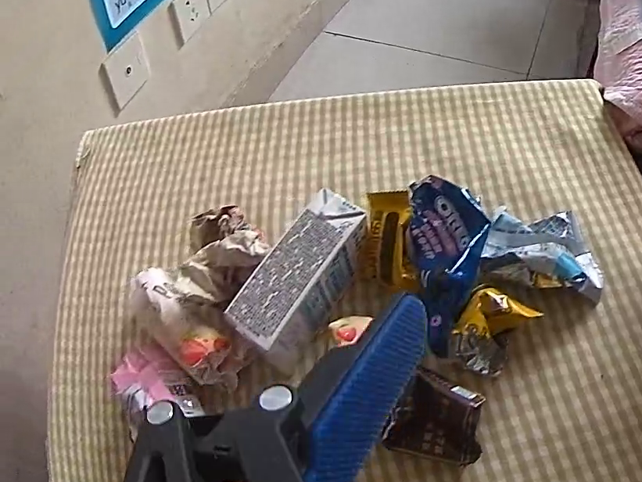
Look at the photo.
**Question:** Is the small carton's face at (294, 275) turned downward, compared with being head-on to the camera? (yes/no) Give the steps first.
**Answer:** Normal (right, down, forward): [-0.16, -0.50, -0.85]
Result: no

